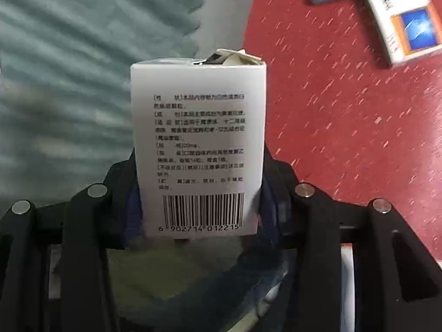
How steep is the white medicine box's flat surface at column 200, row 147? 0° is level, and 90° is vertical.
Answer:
38°
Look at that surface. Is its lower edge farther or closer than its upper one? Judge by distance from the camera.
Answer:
Farther
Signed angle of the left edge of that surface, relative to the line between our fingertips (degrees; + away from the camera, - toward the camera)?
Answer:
-2
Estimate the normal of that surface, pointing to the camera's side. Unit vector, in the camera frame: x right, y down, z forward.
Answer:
[0.11, 0.35, -0.93]
